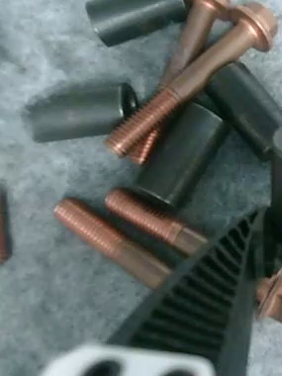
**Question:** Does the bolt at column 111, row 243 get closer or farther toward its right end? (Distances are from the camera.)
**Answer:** Closer.

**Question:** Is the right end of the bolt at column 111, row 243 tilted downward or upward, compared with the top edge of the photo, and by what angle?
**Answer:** 36° down.

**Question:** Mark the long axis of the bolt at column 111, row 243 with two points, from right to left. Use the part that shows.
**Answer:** column 163, row 280 and column 57, row 203

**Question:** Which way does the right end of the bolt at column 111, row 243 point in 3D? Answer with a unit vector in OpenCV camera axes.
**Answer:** [0.71, 0.53, -0.46]

